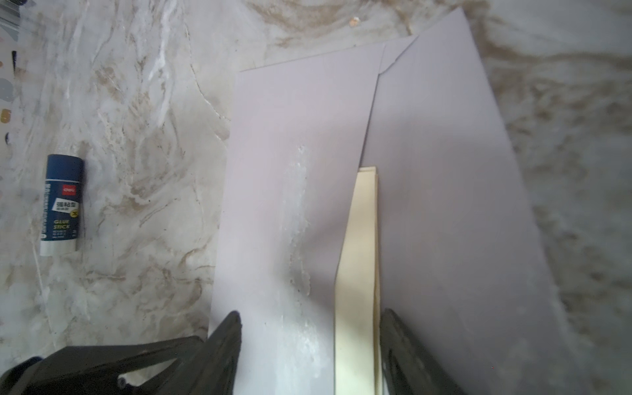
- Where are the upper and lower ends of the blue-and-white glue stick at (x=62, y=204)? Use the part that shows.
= (x=63, y=155) and (x=61, y=255)
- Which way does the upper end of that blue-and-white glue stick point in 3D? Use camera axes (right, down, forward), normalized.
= [-0.01, -1.00, 0.02]
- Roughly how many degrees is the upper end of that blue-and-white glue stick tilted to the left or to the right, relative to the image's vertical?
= right by 1°
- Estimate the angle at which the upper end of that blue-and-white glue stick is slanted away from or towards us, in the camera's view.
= 0°
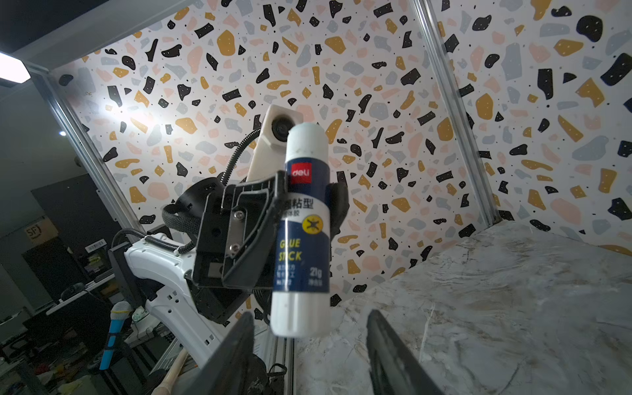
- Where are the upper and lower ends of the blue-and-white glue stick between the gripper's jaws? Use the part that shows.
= (x=309, y=123) and (x=300, y=337)
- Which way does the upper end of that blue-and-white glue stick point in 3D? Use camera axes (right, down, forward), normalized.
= [0.02, -0.95, 0.31]
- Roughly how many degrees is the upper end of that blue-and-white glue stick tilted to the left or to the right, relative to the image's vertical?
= right by 2°
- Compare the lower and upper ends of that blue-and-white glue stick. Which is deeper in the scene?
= upper
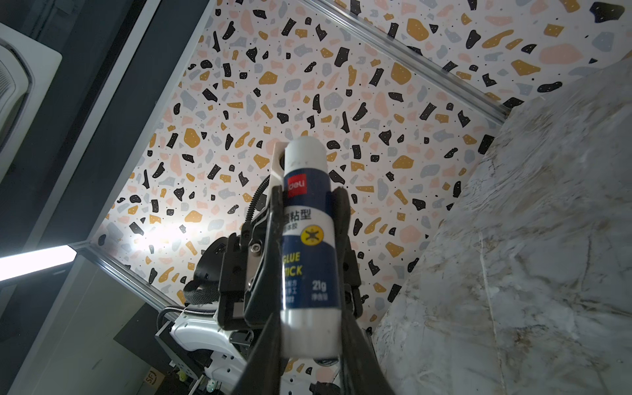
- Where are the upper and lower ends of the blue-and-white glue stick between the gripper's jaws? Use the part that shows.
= (x=304, y=136) and (x=313, y=359)
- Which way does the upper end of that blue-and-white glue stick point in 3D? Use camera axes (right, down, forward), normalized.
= [-0.05, -0.90, 0.44]
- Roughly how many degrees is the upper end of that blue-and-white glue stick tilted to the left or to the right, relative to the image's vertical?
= left by 2°
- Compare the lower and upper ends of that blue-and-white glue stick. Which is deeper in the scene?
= upper
